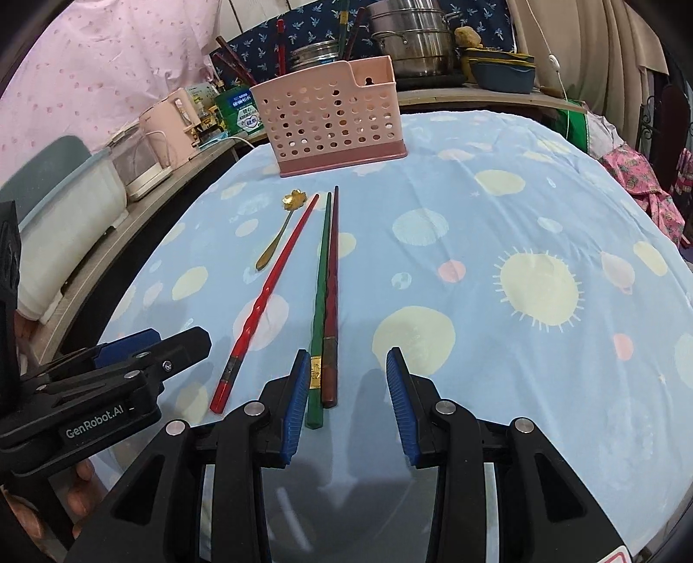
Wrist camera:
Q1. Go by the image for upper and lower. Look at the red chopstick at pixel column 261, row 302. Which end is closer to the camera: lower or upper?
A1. lower

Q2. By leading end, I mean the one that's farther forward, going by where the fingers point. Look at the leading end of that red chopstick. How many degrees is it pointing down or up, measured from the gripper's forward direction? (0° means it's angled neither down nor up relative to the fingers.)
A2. up by 36 degrees

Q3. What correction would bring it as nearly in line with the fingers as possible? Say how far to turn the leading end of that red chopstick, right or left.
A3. turn it left by 14 degrees

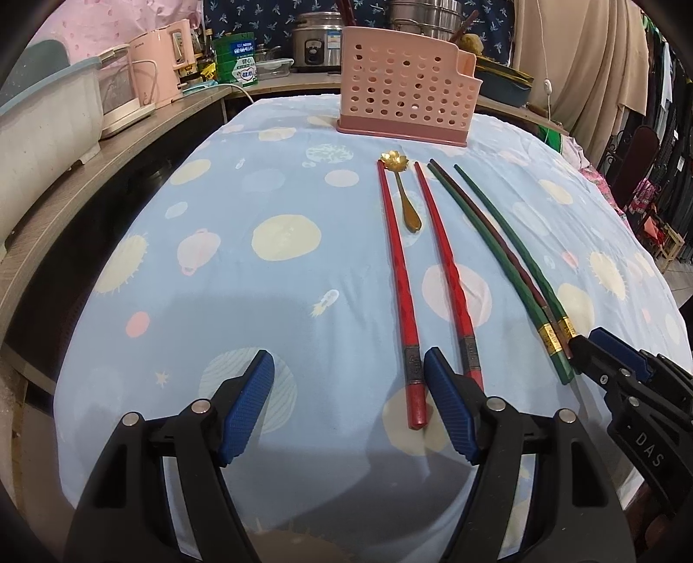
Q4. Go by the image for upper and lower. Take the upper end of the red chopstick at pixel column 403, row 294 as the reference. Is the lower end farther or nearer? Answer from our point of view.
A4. nearer

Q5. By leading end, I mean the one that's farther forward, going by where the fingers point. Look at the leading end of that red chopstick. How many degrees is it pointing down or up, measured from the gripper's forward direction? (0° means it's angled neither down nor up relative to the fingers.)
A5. up by 36 degrees

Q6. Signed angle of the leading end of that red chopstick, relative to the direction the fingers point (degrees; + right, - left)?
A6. 1

